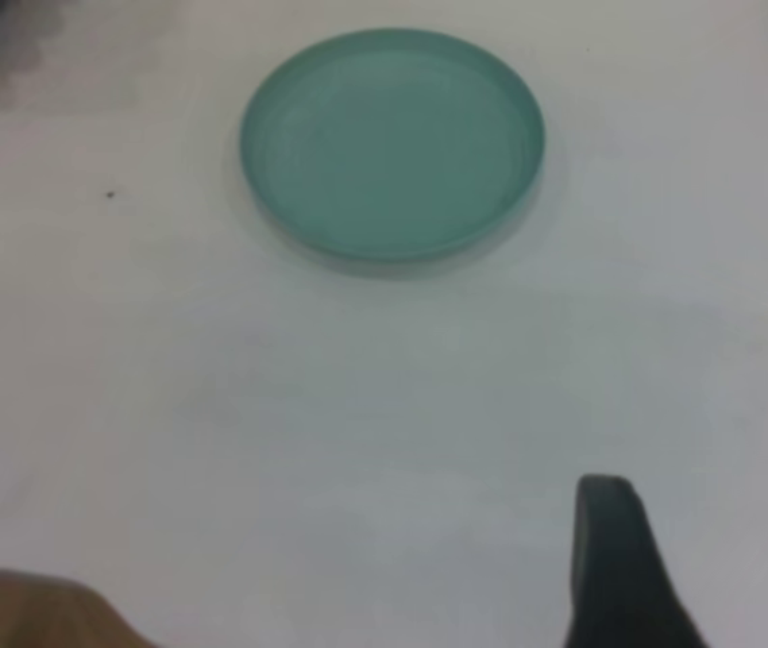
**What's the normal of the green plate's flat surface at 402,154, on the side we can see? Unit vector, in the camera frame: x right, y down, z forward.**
x=-0.03, y=-0.48, z=-0.88

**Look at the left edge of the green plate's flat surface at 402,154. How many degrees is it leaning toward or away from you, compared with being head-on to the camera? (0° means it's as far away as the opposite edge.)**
0°.

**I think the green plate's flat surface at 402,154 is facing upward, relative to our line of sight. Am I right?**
Yes.

